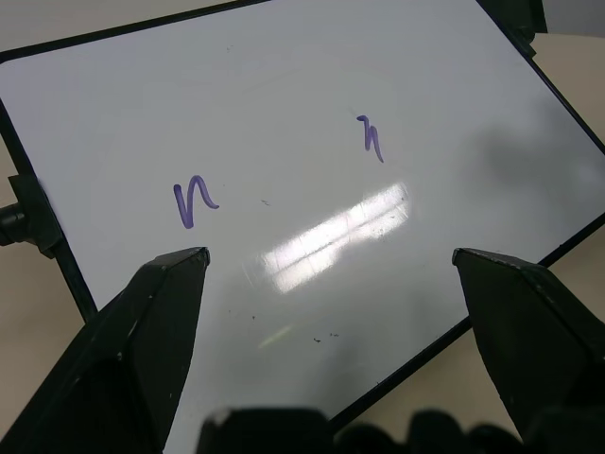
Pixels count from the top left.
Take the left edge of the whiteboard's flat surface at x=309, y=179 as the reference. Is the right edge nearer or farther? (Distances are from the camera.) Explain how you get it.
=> Normal (right, down, forward): [0.21, -0.36, -0.91]
Result: Farther
